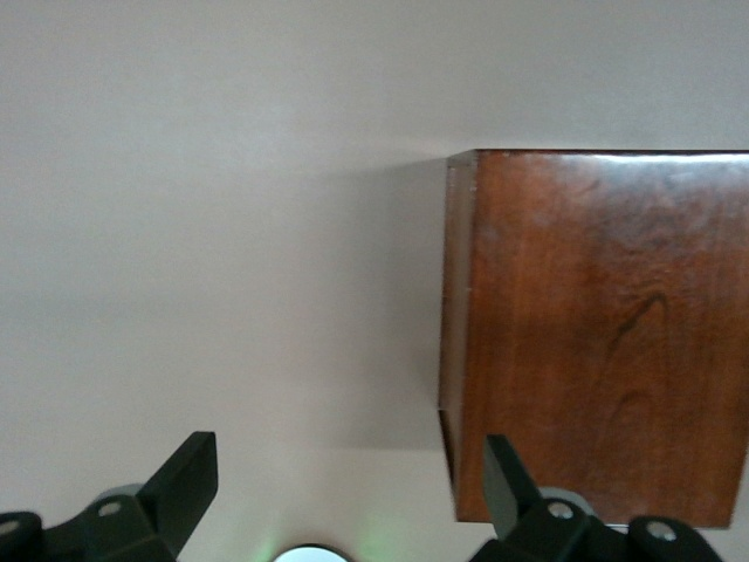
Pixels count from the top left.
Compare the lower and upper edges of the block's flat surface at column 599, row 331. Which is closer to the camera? The upper edge
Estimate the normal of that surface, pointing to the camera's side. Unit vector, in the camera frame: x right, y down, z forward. x=-0.04, y=0.22, z=-0.97
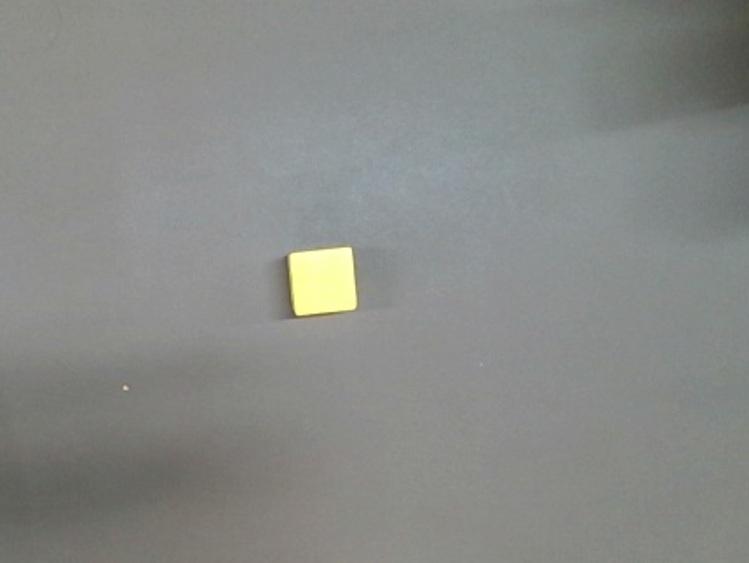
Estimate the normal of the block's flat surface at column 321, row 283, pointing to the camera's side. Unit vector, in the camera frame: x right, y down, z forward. x=0.11, y=0.00, z=-0.99
